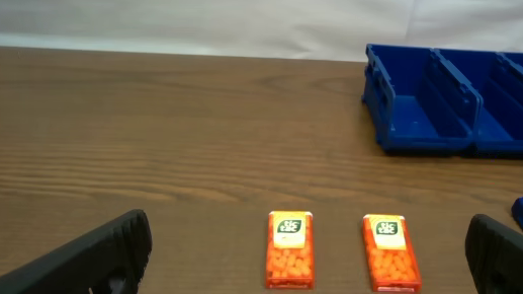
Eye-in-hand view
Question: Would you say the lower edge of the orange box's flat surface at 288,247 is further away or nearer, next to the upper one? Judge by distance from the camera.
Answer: Nearer.

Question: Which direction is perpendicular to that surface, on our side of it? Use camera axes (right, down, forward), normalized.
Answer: (-0.02, -0.75, -0.66)

